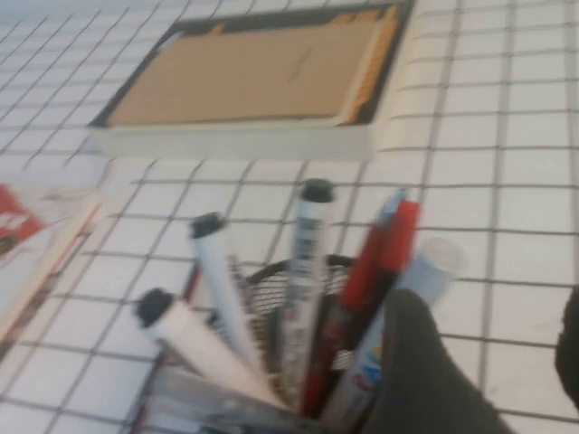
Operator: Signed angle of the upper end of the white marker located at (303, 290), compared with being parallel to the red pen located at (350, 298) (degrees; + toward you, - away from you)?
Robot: -12
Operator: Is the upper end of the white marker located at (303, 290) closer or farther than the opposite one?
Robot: closer
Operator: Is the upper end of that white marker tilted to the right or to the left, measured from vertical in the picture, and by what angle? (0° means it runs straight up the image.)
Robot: 7° to the right
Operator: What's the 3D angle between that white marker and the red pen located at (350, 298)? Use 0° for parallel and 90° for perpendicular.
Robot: 17°
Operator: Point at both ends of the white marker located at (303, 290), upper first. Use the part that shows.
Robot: (317, 179) and (288, 409)
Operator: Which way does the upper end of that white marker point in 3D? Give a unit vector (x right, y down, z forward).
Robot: x=0.11, y=-0.95, z=-0.31
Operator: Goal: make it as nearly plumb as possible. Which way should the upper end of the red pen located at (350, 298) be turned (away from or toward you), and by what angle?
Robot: turn it 9° toward me
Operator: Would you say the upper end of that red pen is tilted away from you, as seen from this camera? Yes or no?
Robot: no
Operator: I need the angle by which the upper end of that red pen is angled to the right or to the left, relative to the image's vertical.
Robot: 24° to the right
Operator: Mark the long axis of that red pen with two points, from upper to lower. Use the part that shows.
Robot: (400, 188) and (299, 412)
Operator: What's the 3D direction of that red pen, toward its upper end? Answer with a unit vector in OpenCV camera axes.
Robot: x=0.28, y=-0.82, z=-0.50
